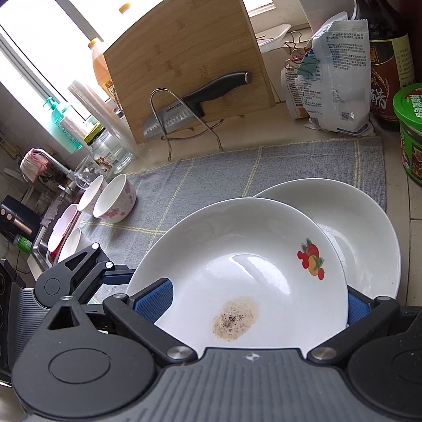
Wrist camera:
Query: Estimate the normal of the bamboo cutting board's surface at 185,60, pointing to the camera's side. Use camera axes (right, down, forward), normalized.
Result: [-0.57, 0.55, -0.62]
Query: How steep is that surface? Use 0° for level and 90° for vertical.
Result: 67°
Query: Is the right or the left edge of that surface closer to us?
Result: Right
